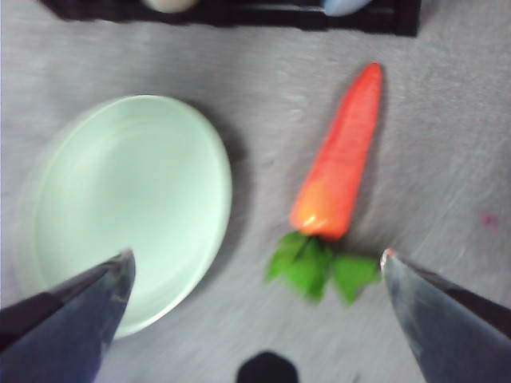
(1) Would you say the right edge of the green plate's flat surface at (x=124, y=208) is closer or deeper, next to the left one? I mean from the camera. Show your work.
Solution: Normal (right, down, forward): [-0.35, -0.23, -0.91]
Result: closer
